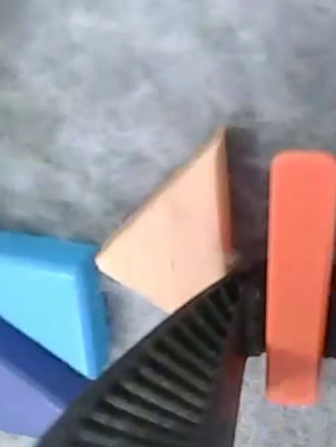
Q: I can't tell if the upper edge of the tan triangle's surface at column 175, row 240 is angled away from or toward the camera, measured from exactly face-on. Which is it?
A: toward
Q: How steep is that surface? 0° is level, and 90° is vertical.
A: 8 degrees
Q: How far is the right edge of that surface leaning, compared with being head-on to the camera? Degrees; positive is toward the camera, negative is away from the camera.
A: 13
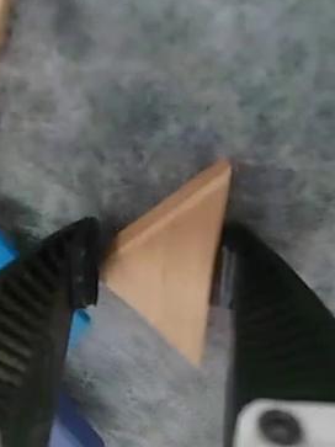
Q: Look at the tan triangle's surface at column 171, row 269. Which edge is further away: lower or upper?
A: lower
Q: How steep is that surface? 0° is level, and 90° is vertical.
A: 11 degrees
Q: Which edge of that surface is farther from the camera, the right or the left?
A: left
